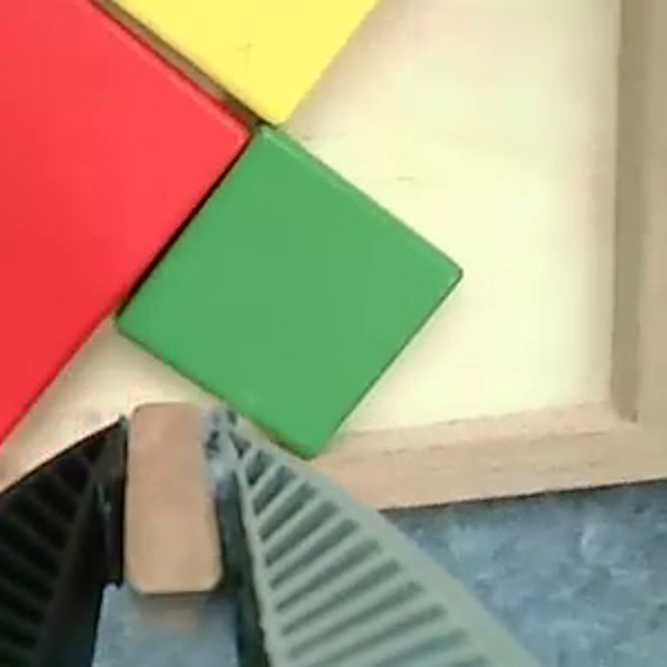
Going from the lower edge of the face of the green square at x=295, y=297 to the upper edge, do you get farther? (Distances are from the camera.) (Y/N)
N
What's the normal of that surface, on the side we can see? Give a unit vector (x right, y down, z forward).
[0.16, 0.30, -0.94]
